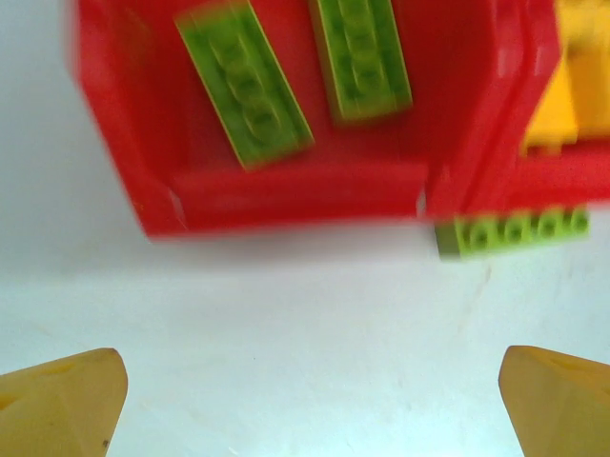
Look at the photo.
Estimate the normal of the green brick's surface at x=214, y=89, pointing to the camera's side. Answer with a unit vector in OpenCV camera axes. x=0.01, y=0.02, z=-1.00
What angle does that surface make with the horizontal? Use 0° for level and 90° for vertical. 8°
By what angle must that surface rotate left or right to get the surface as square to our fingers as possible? turn it left by 2°
